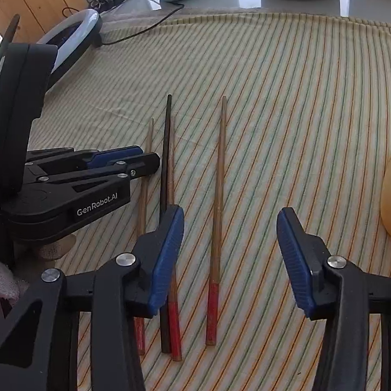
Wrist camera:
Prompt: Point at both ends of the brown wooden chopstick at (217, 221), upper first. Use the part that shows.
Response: (224, 96) and (211, 345)

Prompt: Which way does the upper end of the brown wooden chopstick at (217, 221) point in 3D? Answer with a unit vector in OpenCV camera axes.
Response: x=0.09, y=-0.93, z=0.37

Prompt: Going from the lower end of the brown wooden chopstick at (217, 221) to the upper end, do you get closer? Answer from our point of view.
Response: No.

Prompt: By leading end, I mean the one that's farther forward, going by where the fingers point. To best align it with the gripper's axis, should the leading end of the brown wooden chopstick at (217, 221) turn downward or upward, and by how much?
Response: Turn it down by 42 deg.

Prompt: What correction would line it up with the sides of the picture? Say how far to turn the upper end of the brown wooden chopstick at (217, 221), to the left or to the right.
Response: Turn it left by 3 deg.

